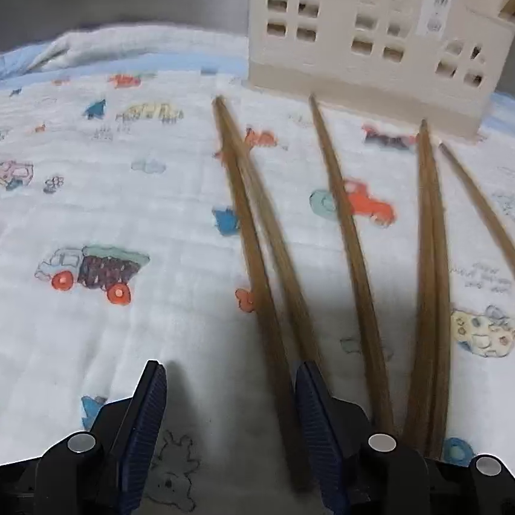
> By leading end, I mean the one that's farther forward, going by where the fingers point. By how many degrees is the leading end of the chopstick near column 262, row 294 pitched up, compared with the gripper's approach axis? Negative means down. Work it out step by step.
Ends: upper column 217, row 96; lower column 300, row 492
Axis, lower to upper (right, down, forward): x=-0.17, y=-0.77, z=0.61
Fingers: x=-0.08, y=-0.21, z=0.97
Result: 39
